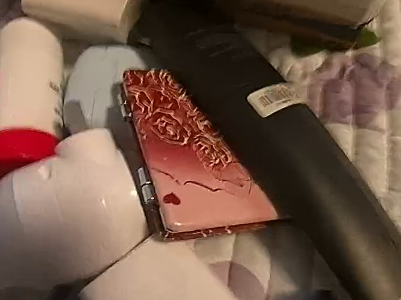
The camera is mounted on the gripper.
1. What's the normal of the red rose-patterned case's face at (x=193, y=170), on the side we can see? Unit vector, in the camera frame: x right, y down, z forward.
(0.31, -0.59, -0.74)
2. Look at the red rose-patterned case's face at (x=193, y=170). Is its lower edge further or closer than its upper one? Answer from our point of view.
Closer.
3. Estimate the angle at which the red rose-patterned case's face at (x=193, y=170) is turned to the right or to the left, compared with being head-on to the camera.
21° right.
